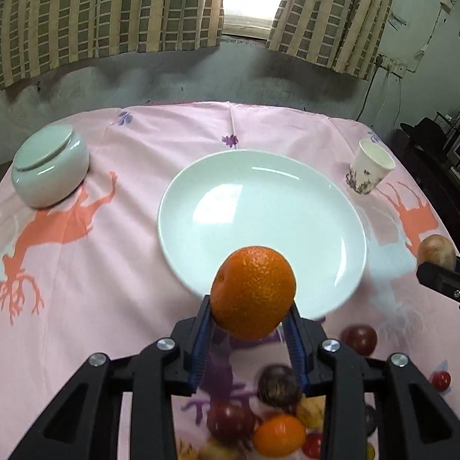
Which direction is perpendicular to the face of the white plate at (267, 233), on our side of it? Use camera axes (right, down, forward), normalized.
x=0.11, y=-0.59, z=-0.80

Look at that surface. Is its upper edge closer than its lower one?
No.

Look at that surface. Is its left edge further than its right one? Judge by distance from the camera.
No.

